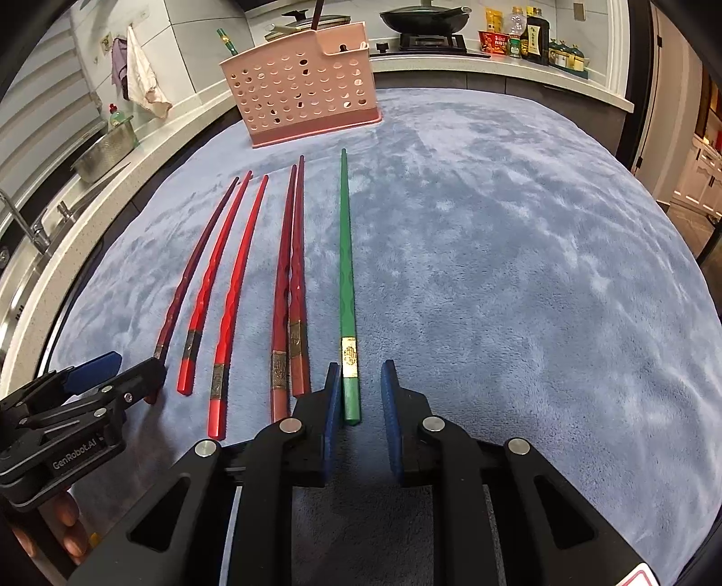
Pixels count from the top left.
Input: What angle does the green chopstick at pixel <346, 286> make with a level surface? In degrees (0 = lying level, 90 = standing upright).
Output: 0°
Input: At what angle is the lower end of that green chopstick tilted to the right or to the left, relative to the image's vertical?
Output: 2° right
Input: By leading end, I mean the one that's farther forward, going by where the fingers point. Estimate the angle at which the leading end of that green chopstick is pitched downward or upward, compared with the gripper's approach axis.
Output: 40° up
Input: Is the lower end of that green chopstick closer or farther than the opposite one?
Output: Closer
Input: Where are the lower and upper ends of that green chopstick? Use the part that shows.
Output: <351, 424> and <344, 148>
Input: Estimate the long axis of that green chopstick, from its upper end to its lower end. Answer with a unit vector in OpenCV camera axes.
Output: [0.05, 0.80, -0.60]
